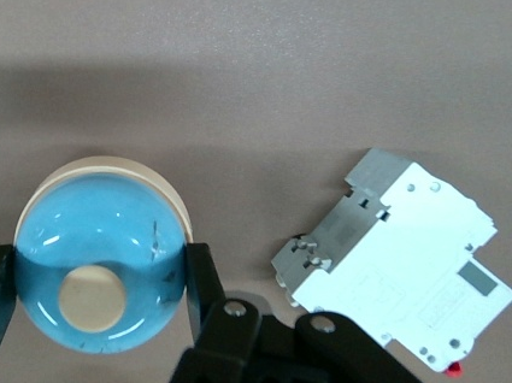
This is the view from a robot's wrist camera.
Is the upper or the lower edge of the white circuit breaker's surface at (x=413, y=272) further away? Lower.
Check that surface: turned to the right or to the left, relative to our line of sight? Right.
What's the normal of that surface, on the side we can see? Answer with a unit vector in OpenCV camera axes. x=0.21, y=0.26, z=-0.94
